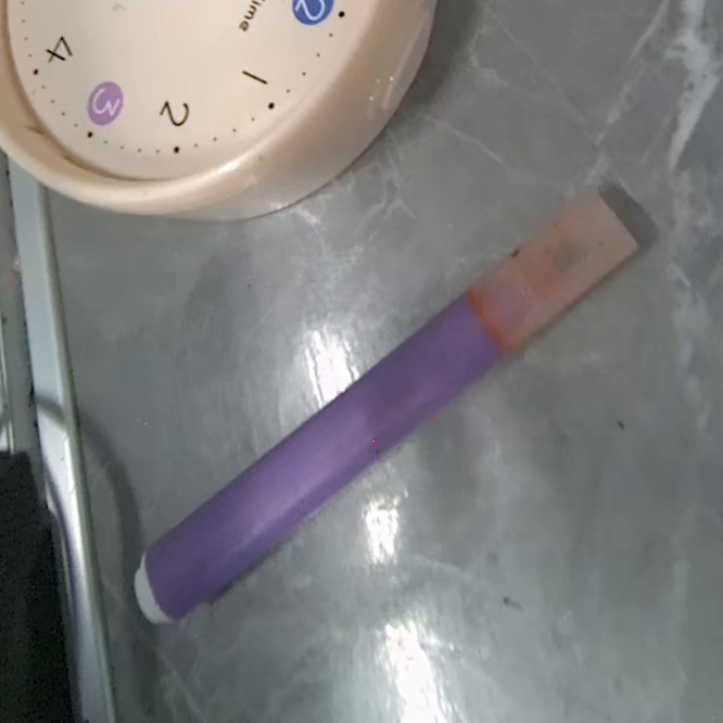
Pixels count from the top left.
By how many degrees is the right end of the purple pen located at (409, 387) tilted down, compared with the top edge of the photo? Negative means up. -39
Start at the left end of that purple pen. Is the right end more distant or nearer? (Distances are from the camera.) Nearer
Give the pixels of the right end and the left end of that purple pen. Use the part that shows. (636, 200) and (140, 606)
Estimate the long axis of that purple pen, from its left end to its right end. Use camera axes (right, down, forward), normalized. x=0.78, y=-0.56, z=-0.27
